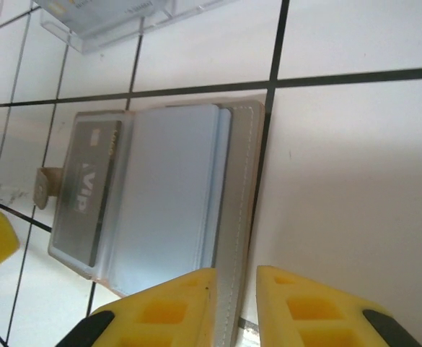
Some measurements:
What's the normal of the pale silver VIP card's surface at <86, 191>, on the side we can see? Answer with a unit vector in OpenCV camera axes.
(-0.61, -0.16, -0.77)

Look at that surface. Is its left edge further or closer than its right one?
further

